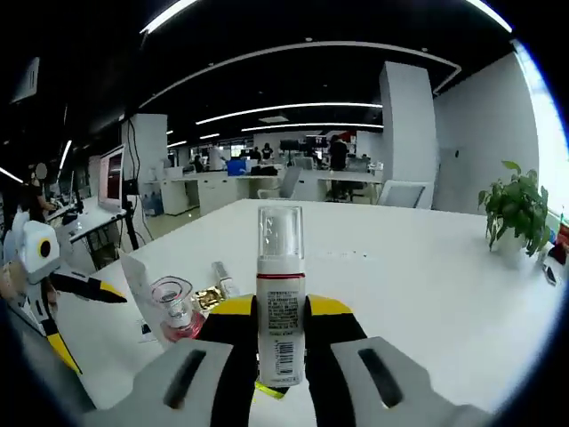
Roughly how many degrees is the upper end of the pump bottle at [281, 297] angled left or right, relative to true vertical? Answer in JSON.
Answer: {"direction": "right", "degrees": 3}
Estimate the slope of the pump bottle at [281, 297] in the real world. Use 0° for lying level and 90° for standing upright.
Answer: 61°
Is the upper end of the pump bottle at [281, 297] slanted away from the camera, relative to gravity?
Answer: yes
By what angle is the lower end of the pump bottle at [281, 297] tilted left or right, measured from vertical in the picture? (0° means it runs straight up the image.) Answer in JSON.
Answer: {"direction": "none", "degrees": 0}
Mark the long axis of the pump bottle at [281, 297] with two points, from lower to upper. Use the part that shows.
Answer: [281, 387] and [281, 205]
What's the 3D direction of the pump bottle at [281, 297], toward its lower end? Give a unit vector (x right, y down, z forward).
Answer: x=0.00, y=0.98, z=-0.21
